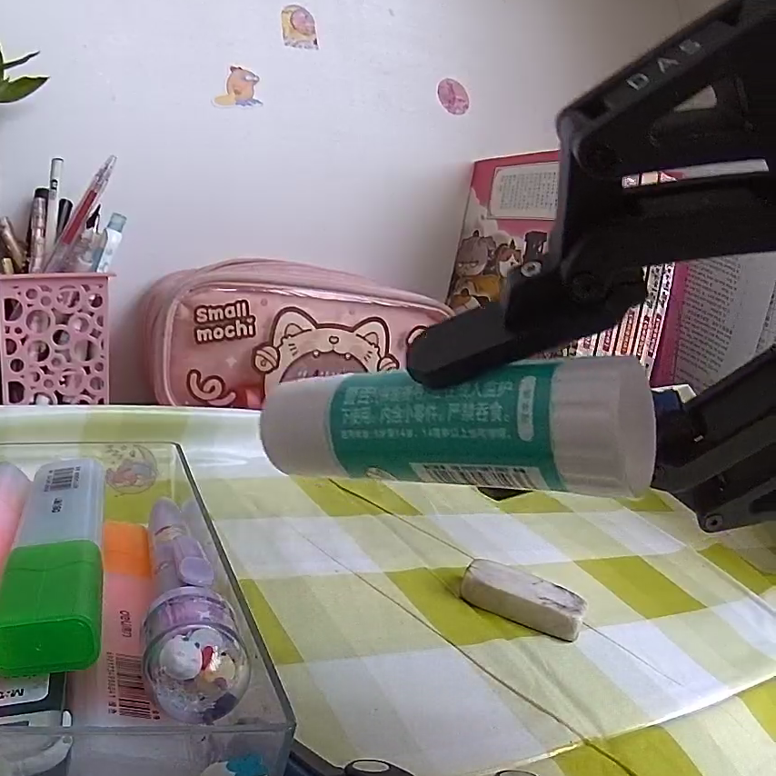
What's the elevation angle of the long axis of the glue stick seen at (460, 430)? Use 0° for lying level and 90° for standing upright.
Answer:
17°
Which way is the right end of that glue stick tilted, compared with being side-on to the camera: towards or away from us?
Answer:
towards
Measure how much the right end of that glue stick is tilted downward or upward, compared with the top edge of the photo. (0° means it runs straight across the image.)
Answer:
1° up
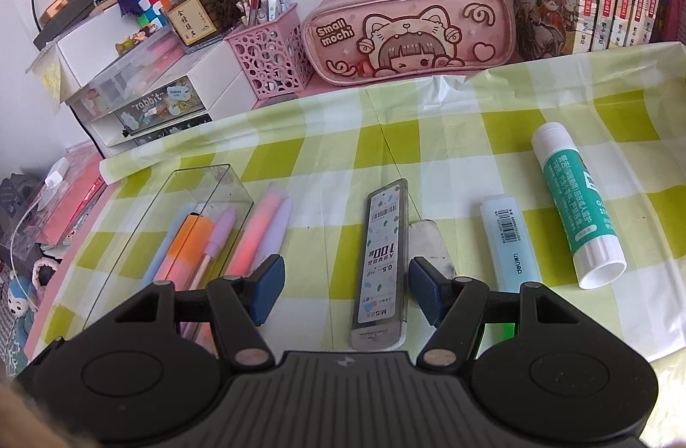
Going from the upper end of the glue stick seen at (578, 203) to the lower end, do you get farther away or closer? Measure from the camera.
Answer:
closer
